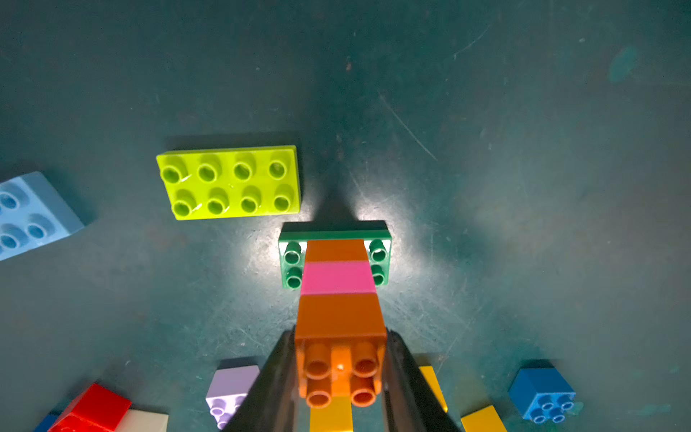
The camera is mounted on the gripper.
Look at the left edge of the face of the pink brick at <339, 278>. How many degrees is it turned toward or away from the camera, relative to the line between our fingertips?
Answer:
2 degrees toward.
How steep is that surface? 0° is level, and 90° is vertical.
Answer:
89 degrees.
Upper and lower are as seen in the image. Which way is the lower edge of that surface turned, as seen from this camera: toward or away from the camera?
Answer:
Toward.
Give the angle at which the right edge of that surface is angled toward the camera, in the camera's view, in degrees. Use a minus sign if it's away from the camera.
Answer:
-1
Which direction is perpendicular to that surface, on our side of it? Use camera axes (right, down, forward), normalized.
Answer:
(0.03, -0.89, -0.45)
